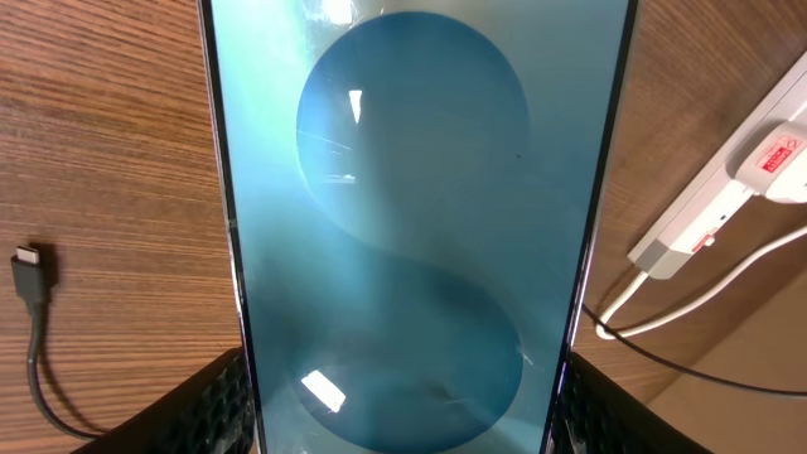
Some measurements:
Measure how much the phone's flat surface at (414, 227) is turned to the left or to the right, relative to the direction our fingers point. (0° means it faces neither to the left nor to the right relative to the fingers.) Left by 1 deg
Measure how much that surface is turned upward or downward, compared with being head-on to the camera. Down by 21 deg
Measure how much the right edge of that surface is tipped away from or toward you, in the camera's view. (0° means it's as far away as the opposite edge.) 0 deg
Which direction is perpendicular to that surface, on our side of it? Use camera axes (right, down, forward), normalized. x=-0.02, y=0.36, z=-0.93
